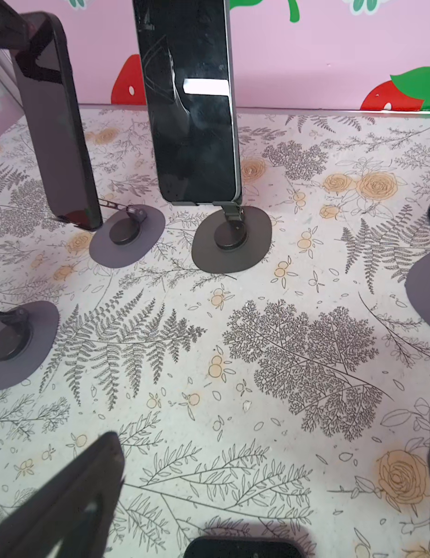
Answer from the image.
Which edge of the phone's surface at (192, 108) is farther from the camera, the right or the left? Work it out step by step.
Normal (right, down, forward): x=-0.41, y=0.36, z=-0.84
Result: left
